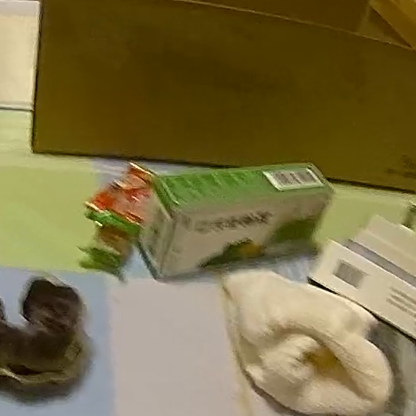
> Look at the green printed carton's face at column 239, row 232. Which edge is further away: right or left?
Right.
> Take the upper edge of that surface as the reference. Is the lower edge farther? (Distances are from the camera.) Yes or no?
Yes.
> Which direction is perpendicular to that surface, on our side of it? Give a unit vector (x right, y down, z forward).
(0.46, 0.62, -0.63)
